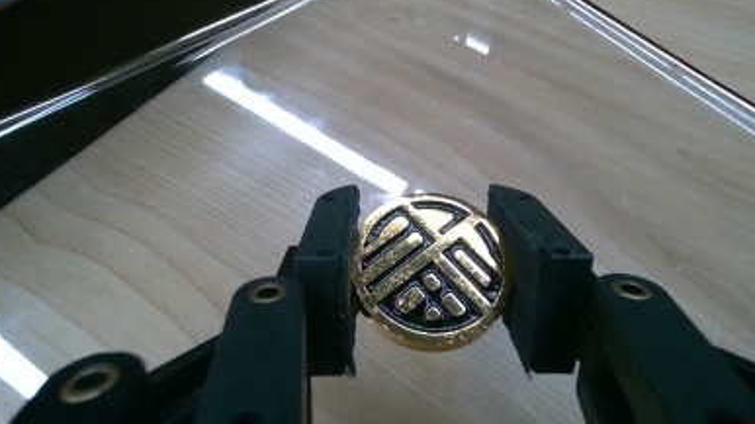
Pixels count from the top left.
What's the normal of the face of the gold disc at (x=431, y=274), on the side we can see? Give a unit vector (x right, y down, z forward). x=-0.05, y=-0.42, z=-0.91
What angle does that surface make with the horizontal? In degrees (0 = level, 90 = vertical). 6 degrees
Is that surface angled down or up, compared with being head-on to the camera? Up
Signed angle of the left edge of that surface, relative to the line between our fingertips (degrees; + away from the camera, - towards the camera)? 2
